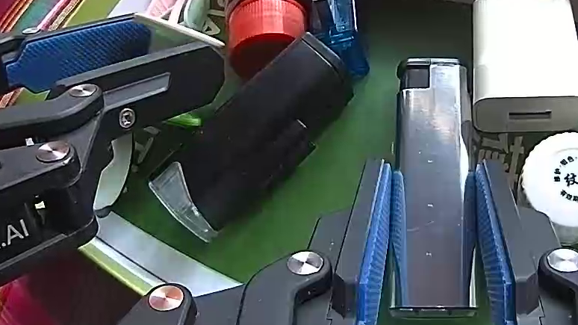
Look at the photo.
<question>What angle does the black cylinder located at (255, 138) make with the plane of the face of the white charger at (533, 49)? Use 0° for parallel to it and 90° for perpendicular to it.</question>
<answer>0°</answer>
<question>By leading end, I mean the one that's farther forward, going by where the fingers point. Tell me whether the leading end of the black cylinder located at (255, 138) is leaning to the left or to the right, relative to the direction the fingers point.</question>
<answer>to the right</answer>
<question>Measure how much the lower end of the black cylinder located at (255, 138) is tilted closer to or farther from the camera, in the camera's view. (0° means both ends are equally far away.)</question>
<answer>closer to the camera by 4°</answer>
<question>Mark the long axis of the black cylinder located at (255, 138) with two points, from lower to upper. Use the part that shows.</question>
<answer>(177, 221) and (337, 57)</answer>
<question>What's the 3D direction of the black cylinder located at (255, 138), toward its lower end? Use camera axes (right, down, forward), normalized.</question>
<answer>(-0.69, 0.72, -0.09)</answer>
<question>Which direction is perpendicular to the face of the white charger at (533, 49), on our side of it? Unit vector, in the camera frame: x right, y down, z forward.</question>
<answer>(-0.34, -0.41, -0.85)</answer>
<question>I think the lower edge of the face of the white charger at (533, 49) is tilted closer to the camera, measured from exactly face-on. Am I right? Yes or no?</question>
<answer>yes</answer>
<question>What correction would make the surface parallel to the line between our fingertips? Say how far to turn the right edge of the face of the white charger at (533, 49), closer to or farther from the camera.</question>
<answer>turn it farther from the camera by 5°</answer>
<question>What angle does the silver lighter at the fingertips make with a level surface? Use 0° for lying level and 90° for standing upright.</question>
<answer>1°</answer>
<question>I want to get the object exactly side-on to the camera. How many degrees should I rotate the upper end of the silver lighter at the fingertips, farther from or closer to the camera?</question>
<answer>turn it closer to the camera by 24°</answer>
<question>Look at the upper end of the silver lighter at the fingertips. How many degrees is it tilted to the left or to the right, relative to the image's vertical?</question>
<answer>to the left by 2°</answer>
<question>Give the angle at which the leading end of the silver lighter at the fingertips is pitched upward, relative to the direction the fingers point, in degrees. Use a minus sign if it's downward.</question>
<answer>37</answer>
